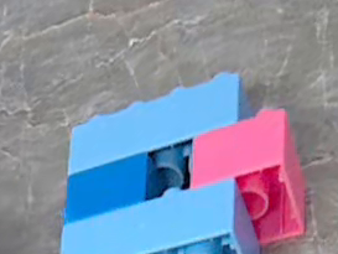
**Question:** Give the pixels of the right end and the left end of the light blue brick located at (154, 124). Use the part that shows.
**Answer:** (246, 95) and (65, 153)

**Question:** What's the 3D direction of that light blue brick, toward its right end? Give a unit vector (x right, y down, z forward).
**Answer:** x=0.93, y=-0.22, z=-0.30

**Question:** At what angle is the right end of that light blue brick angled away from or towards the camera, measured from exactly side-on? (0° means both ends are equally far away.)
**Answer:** 18 degrees towards

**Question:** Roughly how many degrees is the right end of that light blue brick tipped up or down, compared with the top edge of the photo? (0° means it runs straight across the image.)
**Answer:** 18 degrees up

